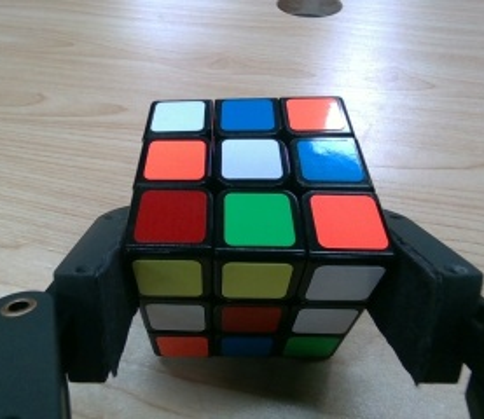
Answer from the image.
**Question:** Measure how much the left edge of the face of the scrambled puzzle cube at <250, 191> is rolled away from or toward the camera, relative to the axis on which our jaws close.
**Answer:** Away by 2 degrees.

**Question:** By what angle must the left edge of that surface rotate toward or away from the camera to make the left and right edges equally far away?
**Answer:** Turn it away from the camera by 4 degrees.

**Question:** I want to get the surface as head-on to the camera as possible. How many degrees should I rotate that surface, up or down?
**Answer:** Turn it down by 40 degrees.

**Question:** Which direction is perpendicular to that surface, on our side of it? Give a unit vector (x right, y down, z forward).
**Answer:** [0.03, -0.60, -0.80]

